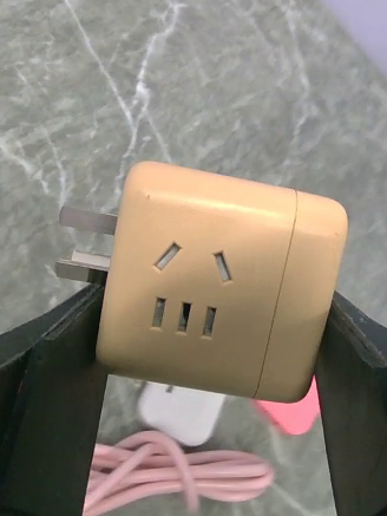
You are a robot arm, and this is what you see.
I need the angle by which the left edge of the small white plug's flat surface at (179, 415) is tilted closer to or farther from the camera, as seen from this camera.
closer by 20°
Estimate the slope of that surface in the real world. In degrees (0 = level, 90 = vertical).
2°
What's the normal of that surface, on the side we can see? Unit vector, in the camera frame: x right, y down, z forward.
x=0.37, y=-0.38, z=-0.85
